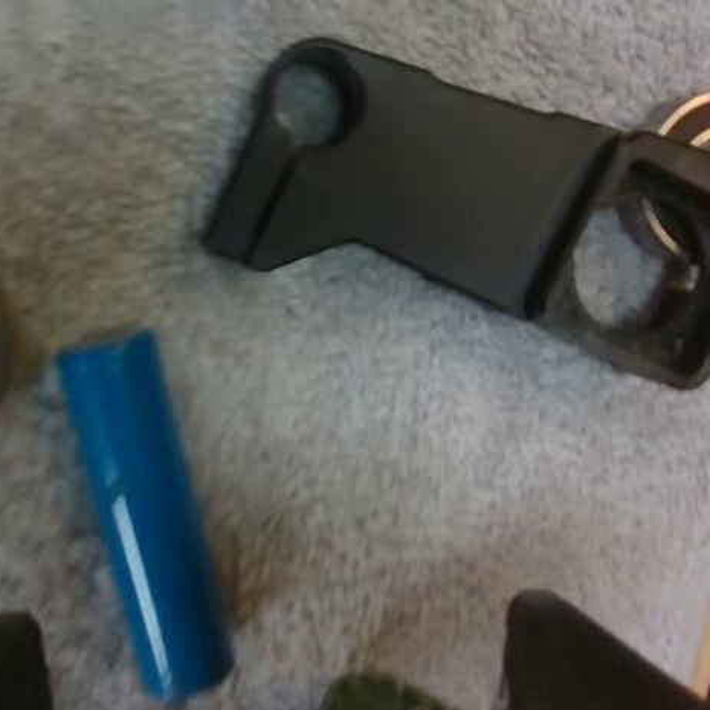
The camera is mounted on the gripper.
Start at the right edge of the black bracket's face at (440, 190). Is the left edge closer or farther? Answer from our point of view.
Closer
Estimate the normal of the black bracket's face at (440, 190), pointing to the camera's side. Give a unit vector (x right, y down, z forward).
(0.15, 0.09, -0.98)
